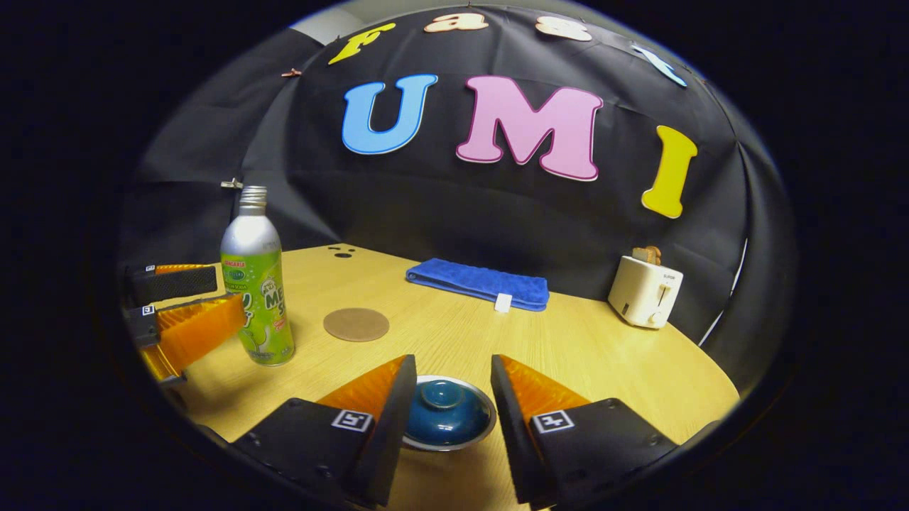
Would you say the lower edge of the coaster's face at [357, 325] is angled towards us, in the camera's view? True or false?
True
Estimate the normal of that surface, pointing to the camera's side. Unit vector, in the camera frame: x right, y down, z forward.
(0.15, -0.97, -0.18)
